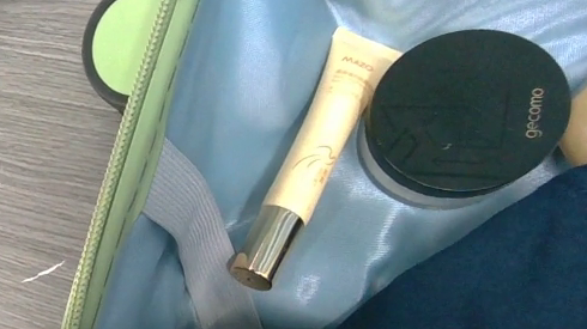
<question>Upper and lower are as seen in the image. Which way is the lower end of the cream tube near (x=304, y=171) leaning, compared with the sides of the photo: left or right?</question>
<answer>left</answer>
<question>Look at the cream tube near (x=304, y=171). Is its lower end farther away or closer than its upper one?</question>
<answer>closer</answer>
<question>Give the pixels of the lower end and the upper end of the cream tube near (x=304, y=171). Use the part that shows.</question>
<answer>(x=247, y=286) and (x=370, y=36)</answer>
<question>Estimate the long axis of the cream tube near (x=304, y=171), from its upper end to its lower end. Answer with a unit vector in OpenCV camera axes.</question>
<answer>x=-0.33, y=0.76, z=-0.56</answer>
